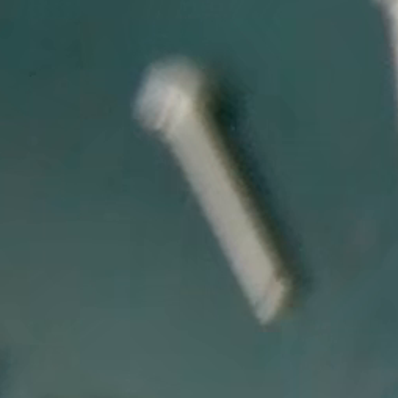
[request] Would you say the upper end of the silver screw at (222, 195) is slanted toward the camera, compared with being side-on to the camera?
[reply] no
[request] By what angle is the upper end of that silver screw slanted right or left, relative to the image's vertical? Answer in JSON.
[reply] {"direction": "left", "degrees": 27}
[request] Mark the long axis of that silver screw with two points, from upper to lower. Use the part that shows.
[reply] (153, 59) and (285, 317)
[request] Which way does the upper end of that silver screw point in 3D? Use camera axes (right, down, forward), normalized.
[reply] x=-0.29, y=-0.85, z=0.44
